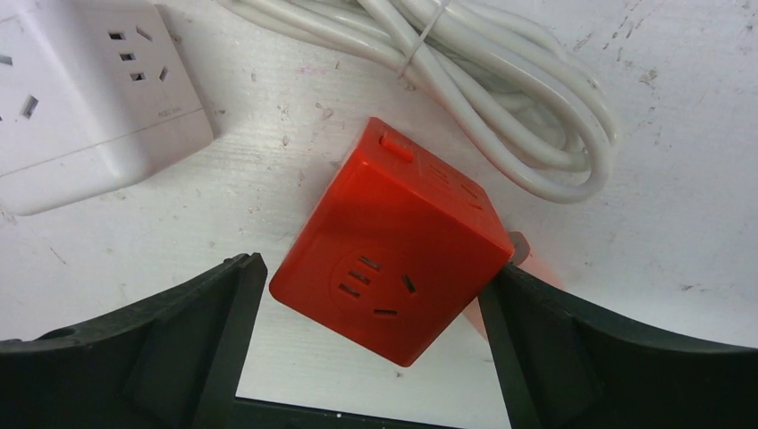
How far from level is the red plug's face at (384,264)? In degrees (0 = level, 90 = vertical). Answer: 1 degree
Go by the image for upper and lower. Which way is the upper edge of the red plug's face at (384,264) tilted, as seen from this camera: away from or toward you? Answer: Toward
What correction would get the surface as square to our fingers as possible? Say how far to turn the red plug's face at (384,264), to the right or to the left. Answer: Turn it right by 5 degrees
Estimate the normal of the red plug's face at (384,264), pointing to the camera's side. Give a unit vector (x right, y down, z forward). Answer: x=-0.06, y=0.39, z=-0.92
